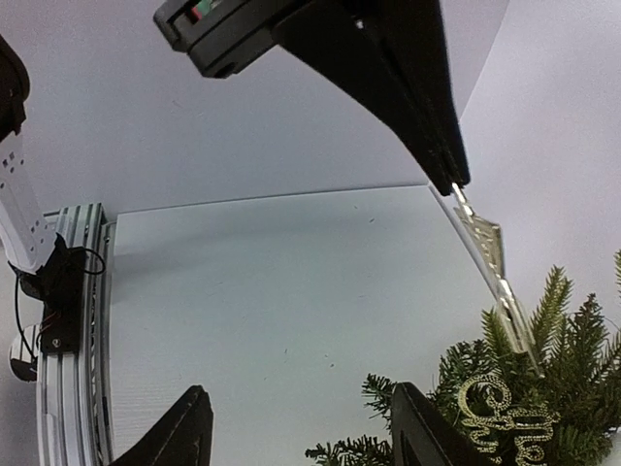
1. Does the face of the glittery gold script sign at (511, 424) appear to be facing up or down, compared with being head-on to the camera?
up
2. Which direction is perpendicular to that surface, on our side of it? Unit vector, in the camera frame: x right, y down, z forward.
x=-0.28, y=-0.66, z=-0.69
